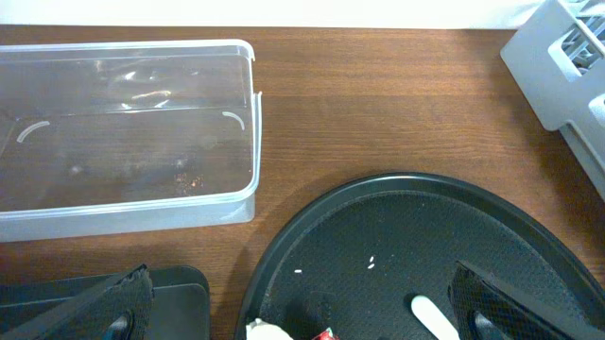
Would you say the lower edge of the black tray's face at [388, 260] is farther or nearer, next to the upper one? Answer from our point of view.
Nearer
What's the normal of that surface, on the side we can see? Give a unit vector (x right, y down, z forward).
(0.05, -0.46, -0.89)
